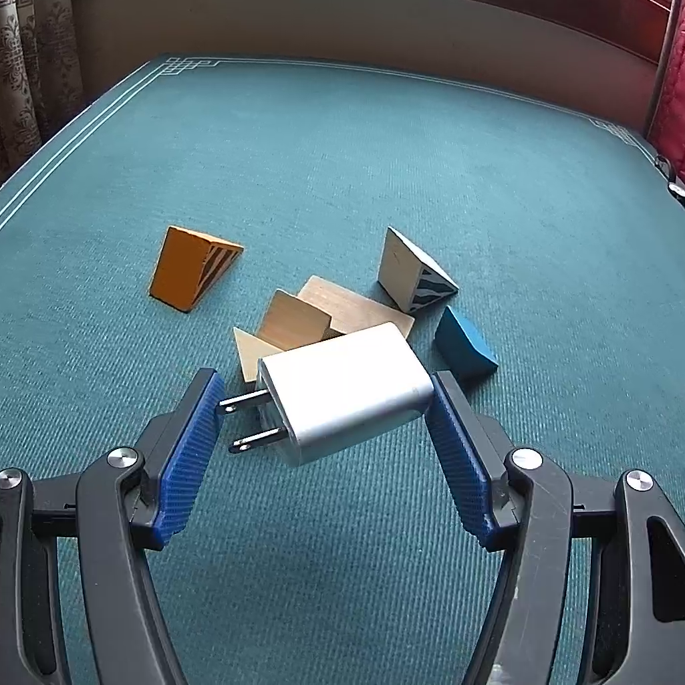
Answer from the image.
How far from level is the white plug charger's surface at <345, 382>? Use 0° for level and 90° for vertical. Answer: 2°
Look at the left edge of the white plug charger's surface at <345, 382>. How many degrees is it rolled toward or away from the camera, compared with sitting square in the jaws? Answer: toward by 5°
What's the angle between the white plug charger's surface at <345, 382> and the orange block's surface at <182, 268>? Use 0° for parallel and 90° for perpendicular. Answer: 44°
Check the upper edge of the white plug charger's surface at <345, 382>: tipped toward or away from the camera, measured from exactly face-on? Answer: away
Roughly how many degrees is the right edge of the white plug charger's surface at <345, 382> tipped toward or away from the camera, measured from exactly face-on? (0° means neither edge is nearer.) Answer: away by 9°
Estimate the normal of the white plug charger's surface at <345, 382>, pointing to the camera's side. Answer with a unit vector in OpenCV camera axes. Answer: [0.13, -0.56, -0.82]
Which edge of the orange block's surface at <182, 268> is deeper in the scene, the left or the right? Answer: left
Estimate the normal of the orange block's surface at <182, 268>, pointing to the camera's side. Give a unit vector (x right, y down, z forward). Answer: [-0.15, 0.12, -0.98]
